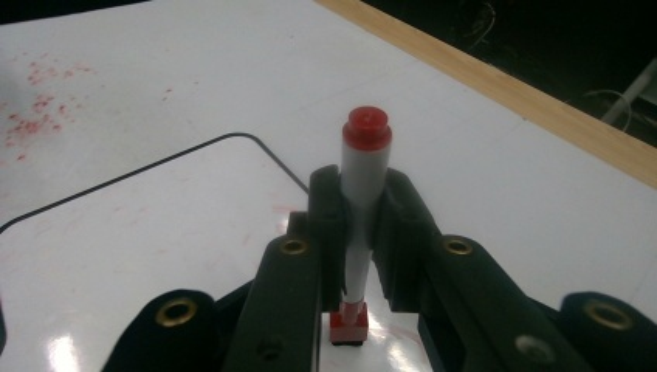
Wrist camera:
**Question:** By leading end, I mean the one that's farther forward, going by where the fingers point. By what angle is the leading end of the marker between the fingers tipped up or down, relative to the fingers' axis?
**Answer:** 72° down

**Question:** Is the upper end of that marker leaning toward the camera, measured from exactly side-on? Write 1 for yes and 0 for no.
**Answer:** 1

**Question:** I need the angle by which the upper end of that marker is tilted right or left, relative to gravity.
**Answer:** 8° left

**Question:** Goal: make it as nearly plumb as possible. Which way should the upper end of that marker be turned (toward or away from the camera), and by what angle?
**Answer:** turn it 9° toward the camera

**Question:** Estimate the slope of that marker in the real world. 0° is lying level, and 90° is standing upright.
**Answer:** 78°

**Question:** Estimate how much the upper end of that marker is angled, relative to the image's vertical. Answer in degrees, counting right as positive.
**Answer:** 4

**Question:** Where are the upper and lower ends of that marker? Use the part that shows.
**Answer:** <369, 107> and <352, 345>

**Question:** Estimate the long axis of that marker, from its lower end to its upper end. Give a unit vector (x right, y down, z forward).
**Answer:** x=0.00, y=-0.81, z=-0.59

